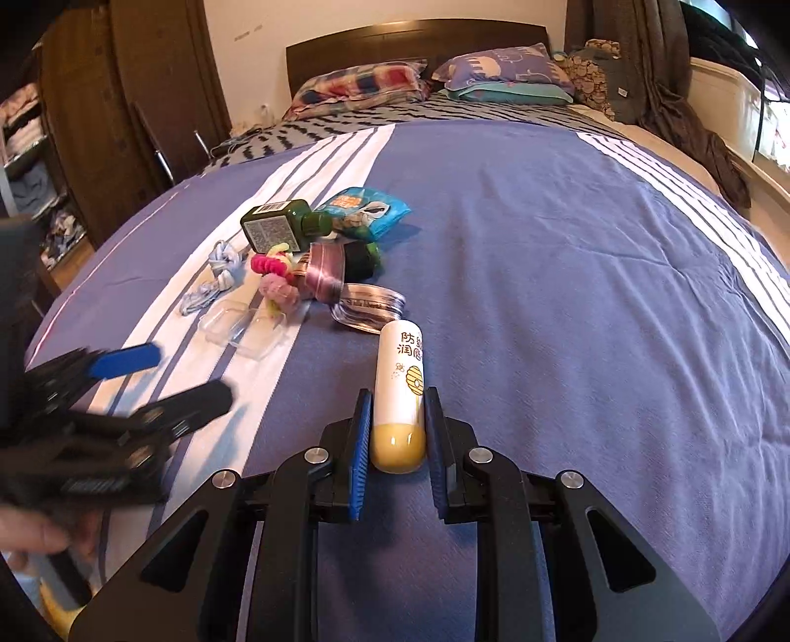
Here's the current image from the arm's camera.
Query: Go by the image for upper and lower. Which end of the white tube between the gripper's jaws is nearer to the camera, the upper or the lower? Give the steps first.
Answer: Ends: upper (x=400, y=320); lower (x=399, y=473)
Axis, lower to upper (right, down, forward): [0.02, -0.71, 0.71]
Result: The lower end
